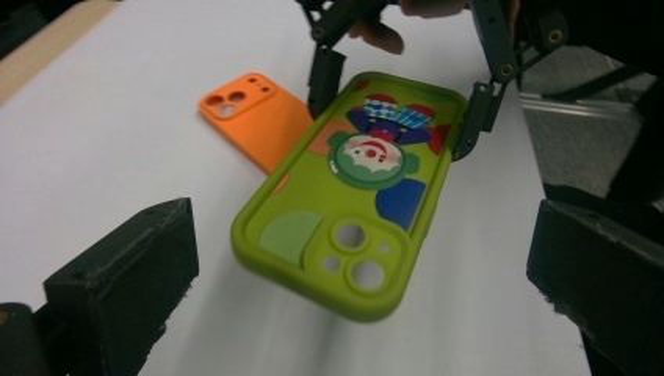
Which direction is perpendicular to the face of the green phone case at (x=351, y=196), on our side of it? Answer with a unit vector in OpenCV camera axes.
(0.01, -0.65, -0.76)
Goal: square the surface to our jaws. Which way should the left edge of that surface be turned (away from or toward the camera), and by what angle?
turn it 1° away from the camera
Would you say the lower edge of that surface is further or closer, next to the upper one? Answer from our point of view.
closer
